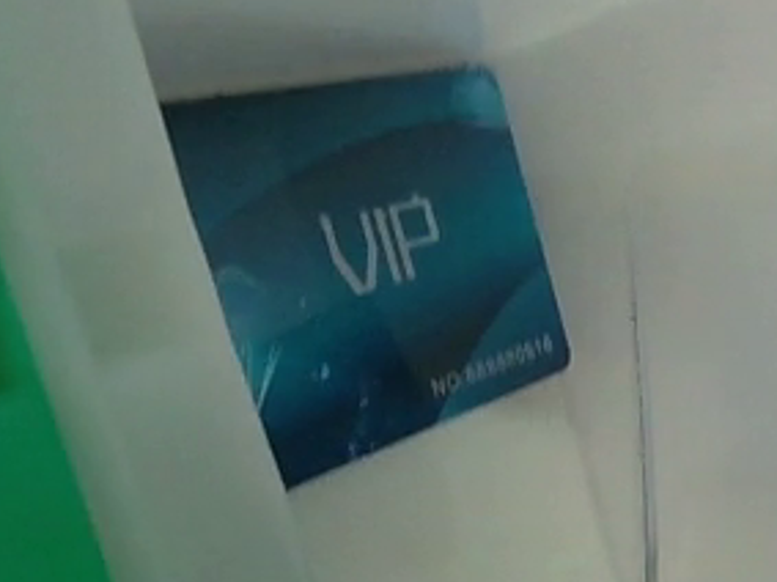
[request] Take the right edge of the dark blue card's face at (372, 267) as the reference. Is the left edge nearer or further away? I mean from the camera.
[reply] Nearer.
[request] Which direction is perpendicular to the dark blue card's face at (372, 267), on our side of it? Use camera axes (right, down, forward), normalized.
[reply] x=0.55, y=-0.10, z=-0.83
